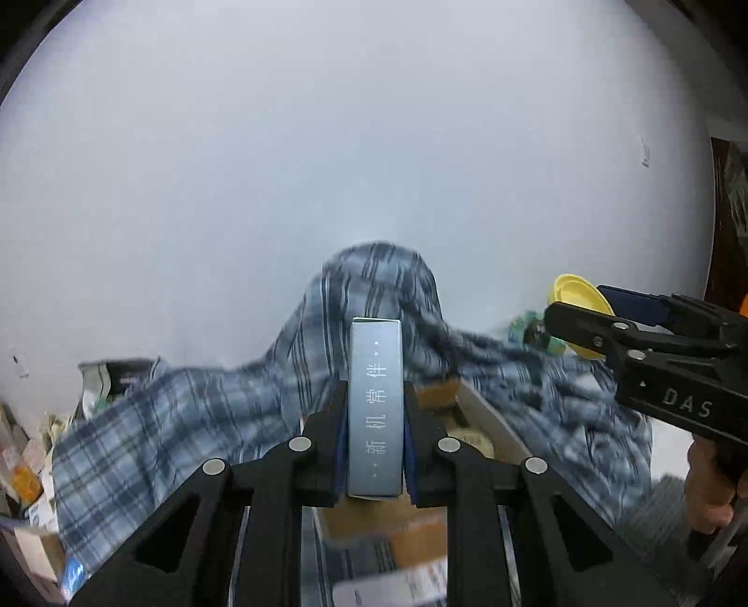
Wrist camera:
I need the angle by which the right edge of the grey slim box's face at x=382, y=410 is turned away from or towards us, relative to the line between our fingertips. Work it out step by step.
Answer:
Normal (right, down, forward): (-0.05, -0.56, -0.83)
Line between the fingertips: (1.00, 0.01, 0.01)
Result: Towards us by 3°
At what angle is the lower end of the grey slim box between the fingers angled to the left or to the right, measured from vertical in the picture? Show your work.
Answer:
Ends: lower x=375, y=497; upper x=377, y=318
Result: To the left by 1°
